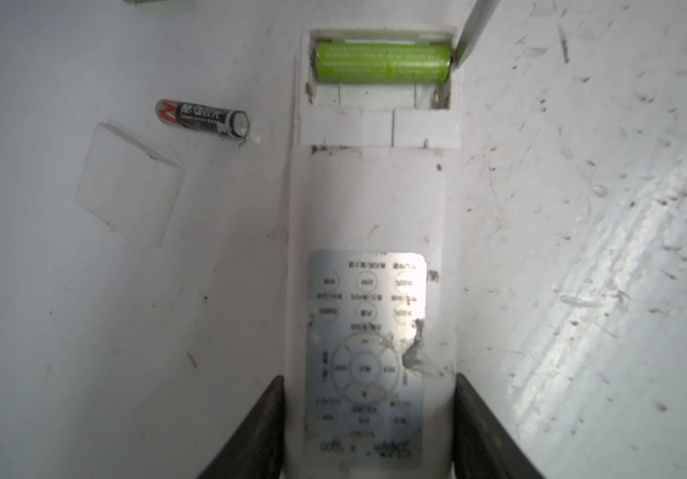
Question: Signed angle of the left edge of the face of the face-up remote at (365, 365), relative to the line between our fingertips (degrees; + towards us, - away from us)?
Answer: -3

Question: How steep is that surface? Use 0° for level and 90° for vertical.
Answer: 13 degrees

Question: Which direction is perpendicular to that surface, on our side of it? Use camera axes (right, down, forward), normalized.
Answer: x=-0.13, y=-0.01, z=-0.99

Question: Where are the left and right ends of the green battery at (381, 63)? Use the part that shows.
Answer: (313, 62) and (450, 65)

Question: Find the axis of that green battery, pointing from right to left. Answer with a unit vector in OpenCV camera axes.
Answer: x=-0.98, y=-0.07, z=0.18

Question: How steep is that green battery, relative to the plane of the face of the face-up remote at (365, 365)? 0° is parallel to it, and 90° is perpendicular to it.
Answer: 3 degrees

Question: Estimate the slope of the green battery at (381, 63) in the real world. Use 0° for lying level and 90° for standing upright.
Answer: 10 degrees

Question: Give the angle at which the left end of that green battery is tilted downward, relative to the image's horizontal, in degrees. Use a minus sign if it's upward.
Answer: -1

